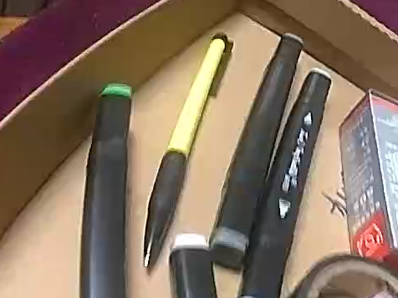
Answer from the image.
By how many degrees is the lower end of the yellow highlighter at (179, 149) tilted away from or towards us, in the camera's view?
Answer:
towards by 48 degrees
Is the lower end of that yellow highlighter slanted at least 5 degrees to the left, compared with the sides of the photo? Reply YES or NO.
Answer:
YES
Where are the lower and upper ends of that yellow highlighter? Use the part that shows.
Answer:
(146, 267) and (224, 34)
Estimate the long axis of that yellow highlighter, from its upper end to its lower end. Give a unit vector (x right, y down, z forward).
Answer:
x=-0.20, y=0.67, z=-0.72
